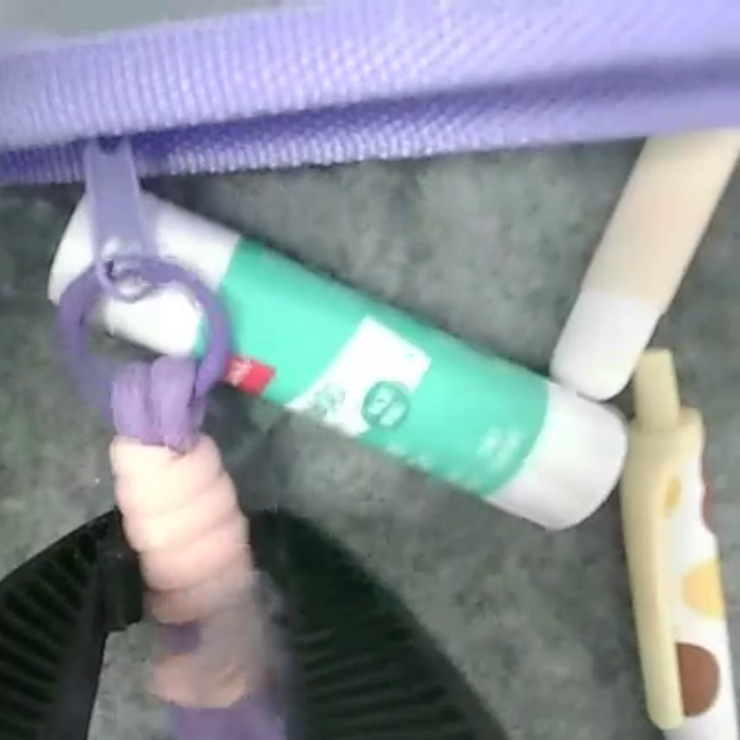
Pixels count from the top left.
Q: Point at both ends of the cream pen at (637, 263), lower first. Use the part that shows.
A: (578, 393) and (701, 119)
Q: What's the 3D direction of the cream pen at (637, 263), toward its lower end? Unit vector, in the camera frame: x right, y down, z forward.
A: (-0.36, 0.93, 0.06)
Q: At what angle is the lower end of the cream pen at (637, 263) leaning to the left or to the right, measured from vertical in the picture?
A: 24° left
